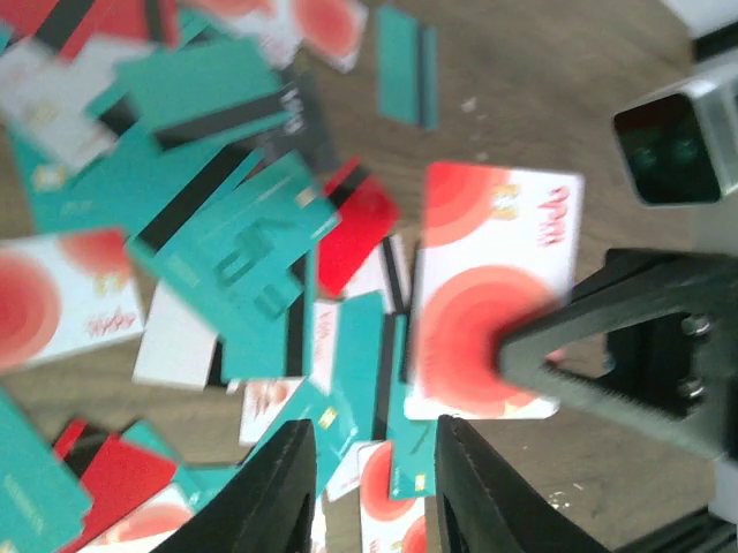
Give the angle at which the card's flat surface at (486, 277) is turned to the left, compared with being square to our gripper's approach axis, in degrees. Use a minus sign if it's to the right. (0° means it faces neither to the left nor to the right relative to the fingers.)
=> -7
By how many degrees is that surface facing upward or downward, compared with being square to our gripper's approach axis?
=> up by 19°
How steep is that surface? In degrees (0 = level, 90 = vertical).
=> 31°
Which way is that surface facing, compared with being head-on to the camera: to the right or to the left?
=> right
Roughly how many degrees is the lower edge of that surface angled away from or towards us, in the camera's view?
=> away by 6°
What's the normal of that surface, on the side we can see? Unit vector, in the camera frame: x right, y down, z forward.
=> x=0.10, y=0.09, z=-0.99
